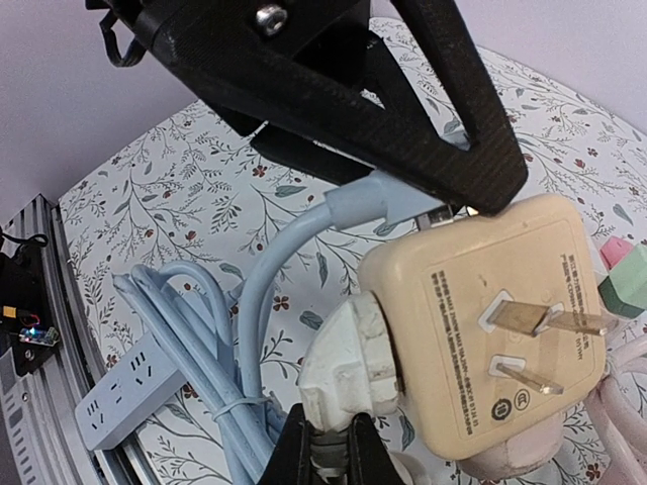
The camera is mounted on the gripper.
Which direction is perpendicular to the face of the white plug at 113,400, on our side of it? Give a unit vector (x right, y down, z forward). x=-0.23, y=-0.40, z=-0.88
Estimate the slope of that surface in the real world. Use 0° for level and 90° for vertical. 11 deg
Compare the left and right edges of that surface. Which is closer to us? Right
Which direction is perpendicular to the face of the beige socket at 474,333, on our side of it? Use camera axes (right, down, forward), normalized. x=-0.02, y=-0.08, z=-1.00
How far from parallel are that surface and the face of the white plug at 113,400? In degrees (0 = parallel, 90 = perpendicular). 23 deg
